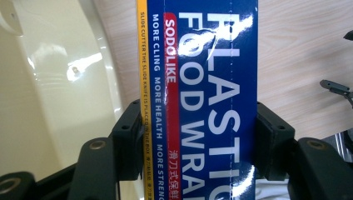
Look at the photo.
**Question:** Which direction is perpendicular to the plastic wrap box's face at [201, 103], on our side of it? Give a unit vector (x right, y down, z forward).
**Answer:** x=0.06, y=0.08, z=-1.00

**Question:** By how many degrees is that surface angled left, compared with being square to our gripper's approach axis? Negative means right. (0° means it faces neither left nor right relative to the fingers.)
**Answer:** -4

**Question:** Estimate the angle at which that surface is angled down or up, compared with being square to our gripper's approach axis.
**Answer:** Up by 13°

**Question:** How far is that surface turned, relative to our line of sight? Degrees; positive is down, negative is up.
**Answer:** 6

